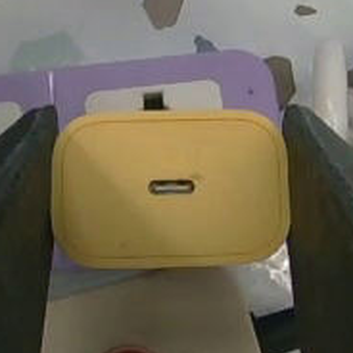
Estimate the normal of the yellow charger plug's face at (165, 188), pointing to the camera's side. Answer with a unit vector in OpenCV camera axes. [0.01, -0.13, -0.99]
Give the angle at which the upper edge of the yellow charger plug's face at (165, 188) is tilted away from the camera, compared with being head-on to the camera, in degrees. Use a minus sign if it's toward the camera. 7
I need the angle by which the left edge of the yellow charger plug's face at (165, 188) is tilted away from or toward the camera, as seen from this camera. 0 degrees
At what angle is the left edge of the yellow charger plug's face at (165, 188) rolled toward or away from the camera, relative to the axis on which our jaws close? 1 degree toward the camera
